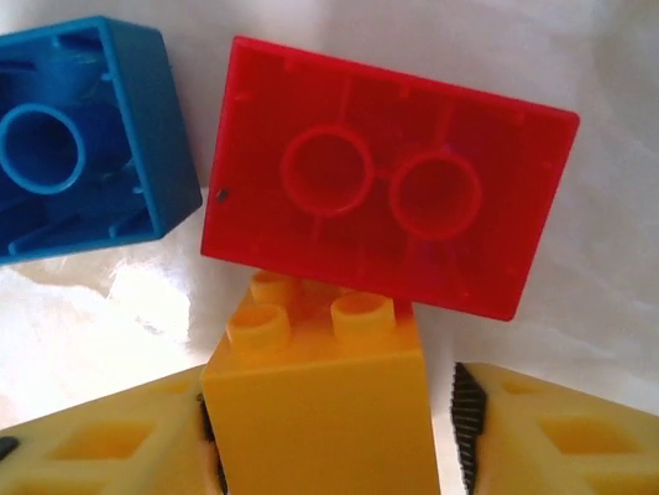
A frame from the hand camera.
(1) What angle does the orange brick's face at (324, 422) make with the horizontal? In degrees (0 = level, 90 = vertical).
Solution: 2°
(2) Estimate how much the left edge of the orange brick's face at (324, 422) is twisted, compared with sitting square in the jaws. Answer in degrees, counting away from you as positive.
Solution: 1
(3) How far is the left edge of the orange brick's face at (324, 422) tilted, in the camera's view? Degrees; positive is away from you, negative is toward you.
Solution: 3
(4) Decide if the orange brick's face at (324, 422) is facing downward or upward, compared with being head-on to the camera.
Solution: Downward
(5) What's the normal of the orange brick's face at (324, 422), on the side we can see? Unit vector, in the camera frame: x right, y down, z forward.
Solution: [-0.04, 0.31, -0.95]
